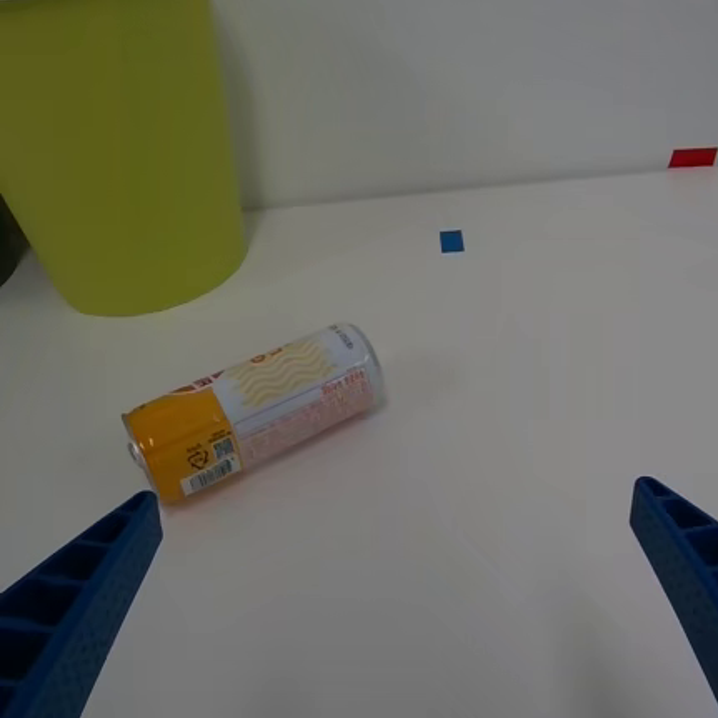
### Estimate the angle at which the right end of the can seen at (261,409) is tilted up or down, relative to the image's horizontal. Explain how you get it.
Ends: right (375,354); left (137,468)
Result: 26 degrees up

